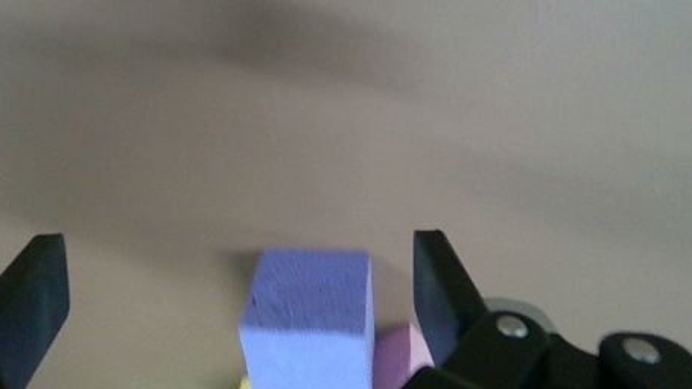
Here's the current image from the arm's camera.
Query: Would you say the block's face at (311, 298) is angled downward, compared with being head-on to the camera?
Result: Nope.
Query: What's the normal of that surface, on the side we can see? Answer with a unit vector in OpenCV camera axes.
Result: x=-0.07, y=-0.82, z=-0.57
